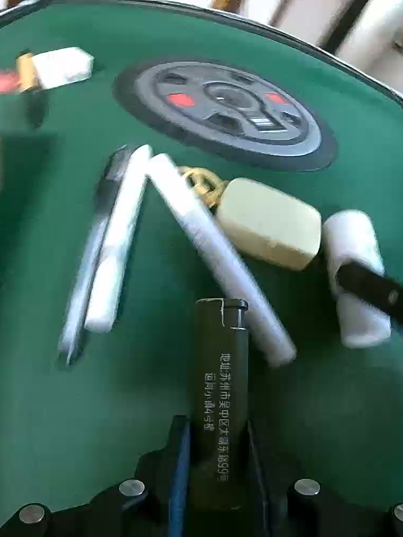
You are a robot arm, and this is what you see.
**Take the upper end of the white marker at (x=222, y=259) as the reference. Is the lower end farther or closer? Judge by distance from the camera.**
closer

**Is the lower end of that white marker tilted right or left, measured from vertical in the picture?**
right

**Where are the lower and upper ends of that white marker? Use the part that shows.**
(x=290, y=362) and (x=150, y=159)

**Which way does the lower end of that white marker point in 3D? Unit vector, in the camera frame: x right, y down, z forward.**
(0.50, 0.78, -0.38)

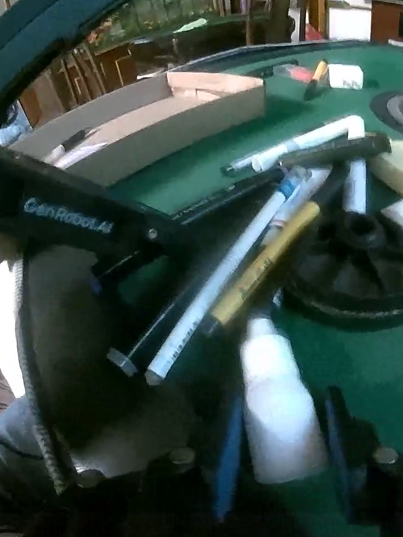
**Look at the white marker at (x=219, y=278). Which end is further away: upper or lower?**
the upper end

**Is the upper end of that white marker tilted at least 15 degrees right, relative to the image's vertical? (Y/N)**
Y

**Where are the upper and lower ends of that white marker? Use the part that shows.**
(x=295, y=176) and (x=149, y=384)

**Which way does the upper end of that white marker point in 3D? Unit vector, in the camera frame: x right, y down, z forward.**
(0.54, -0.72, 0.44)

